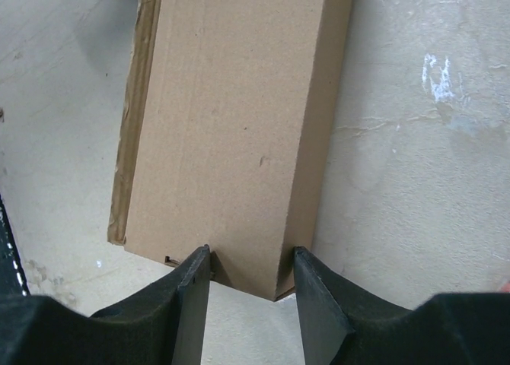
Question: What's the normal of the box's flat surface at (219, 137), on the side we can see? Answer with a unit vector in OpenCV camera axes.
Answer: x=-0.44, y=-0.07, z=-0.90

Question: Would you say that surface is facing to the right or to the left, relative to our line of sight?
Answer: Left.

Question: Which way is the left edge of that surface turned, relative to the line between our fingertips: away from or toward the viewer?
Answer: Away.

